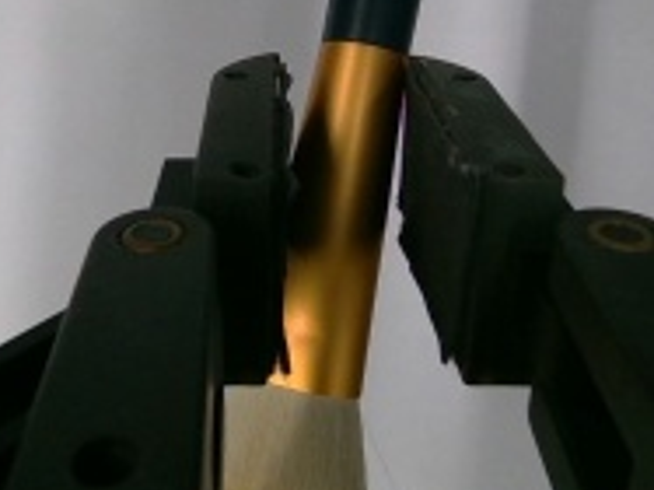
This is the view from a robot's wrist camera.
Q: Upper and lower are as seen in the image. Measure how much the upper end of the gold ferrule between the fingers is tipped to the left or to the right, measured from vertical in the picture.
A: right by 7°
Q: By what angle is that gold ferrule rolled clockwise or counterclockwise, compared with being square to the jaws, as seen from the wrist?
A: CW by 8°
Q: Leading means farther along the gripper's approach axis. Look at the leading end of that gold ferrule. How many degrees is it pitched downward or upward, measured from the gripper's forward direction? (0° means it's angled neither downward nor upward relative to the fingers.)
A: up by 70°
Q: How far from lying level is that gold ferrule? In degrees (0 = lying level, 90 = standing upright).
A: 6°
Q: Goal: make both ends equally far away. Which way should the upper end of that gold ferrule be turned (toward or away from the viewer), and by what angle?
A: turn it away from the viewer by 5°
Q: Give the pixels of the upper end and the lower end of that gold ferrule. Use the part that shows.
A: (361, 43) and (318, 392)
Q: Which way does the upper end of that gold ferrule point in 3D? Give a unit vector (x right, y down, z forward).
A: (0.13, -0.99, -0.12)
